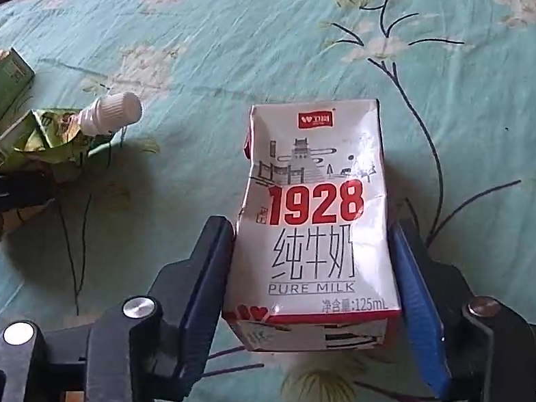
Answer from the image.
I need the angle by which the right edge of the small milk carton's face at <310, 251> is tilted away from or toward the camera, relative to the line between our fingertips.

6 degrees toward

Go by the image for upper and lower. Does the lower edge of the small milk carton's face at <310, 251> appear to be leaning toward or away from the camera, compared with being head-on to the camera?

Toward

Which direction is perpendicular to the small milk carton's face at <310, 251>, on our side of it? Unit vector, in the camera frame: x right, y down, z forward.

[-0.16, -0.64, -0.75]

